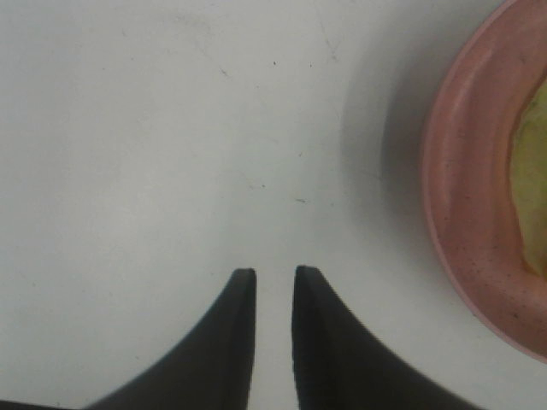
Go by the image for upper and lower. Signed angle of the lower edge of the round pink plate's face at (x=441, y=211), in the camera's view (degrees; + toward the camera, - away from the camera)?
-7
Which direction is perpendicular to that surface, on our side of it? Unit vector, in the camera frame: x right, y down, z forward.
(-0.07, 0.11, -0.99)
